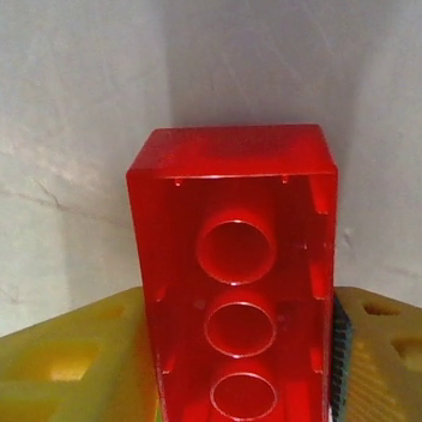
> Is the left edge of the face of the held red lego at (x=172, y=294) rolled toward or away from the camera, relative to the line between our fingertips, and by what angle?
0°
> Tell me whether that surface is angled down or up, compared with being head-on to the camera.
down
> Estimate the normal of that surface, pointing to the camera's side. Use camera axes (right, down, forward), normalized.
[-0.06, 0.46, -0.89]
